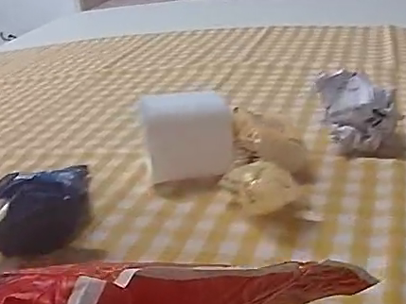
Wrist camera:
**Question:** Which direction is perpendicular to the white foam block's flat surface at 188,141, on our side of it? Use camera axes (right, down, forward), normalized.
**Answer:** (0.00, 0.27, -0.96)

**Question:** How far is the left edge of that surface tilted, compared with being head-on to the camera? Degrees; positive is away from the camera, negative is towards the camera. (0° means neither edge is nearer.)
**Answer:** 2

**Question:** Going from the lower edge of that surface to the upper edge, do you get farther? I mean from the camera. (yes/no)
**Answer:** no

